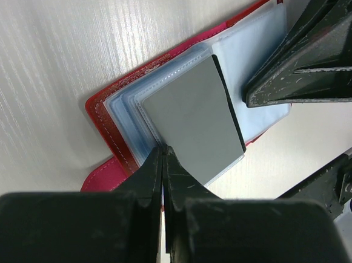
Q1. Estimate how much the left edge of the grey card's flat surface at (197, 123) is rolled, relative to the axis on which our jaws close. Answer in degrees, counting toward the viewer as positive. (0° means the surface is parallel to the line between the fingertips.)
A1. 26

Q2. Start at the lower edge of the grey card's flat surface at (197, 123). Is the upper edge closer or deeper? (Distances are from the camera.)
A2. closer

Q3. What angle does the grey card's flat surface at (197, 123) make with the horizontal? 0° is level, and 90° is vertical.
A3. 4 deg

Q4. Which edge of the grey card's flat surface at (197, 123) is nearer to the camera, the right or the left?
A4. left

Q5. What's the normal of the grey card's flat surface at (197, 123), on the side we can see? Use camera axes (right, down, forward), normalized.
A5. x=0.48, y=0.36, z=-0.80

